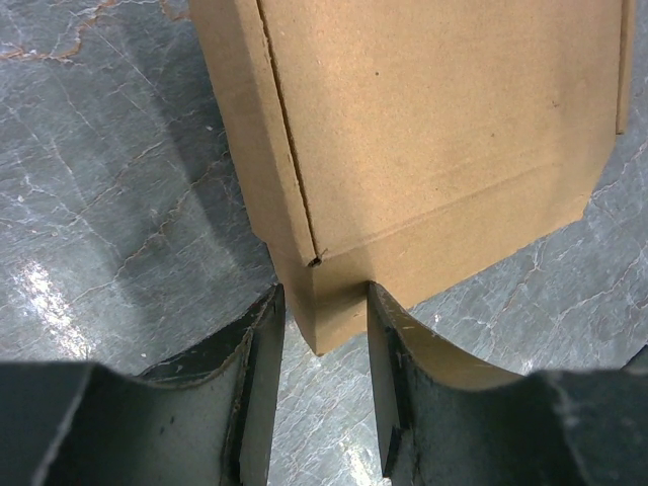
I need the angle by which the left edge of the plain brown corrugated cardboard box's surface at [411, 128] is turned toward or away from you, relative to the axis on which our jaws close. 29 degrees toward
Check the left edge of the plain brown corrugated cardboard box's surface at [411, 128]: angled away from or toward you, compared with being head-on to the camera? toward
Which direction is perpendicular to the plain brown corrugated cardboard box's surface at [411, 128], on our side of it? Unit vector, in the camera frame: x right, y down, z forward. x=0.48, y=0.24, z=-0.84
